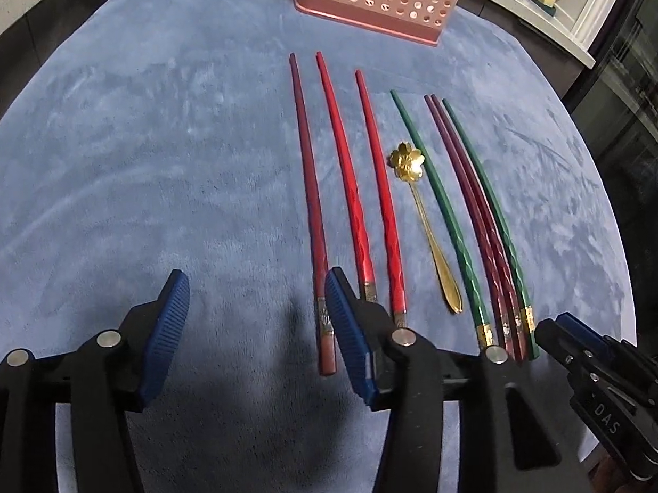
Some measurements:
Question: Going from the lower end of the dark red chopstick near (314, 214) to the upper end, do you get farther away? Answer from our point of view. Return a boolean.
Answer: True

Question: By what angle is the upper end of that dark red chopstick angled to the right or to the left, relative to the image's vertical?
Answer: Left by 6 deg

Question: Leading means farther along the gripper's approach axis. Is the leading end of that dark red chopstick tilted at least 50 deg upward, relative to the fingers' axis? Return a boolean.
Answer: False

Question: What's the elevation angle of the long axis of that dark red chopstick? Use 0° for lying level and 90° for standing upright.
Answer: 1 deg

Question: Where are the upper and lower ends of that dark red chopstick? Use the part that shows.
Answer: (292, 53) and (326, 375)

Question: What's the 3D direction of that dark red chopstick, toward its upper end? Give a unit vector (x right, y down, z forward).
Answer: x=-0.11, y=-0.92, z=0.39

